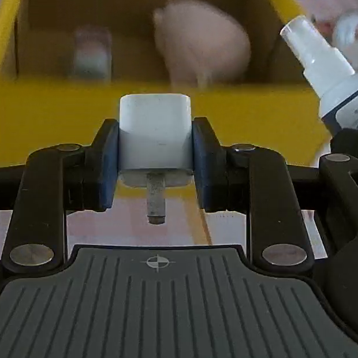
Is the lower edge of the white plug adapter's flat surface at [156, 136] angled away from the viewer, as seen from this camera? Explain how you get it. Normal (right, down, forward): [0.01, -0.45, -0.89]
Result: No
